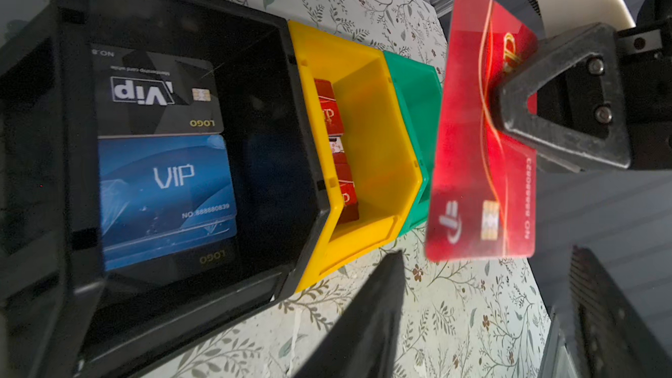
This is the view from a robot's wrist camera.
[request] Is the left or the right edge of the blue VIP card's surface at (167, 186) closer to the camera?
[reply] left
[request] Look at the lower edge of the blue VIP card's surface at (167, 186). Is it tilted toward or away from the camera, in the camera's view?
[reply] toward
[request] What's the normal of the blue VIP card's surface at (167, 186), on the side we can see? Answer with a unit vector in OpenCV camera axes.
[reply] x=0.67, y=-0.23, z=-0.71
